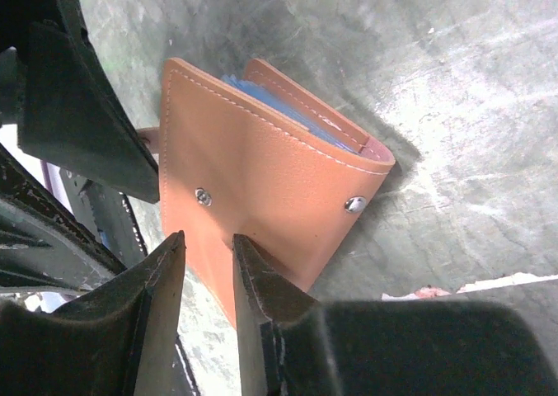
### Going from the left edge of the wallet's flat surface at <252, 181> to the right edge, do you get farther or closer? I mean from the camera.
Closer

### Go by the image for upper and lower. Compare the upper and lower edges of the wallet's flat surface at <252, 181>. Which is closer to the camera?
Upper

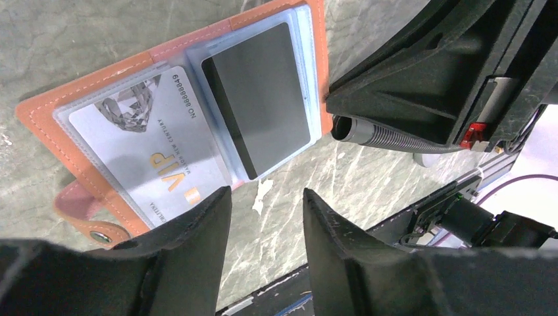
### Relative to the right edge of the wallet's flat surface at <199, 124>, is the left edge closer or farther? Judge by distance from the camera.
Closer

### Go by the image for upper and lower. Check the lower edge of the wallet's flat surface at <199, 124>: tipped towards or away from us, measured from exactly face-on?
Away

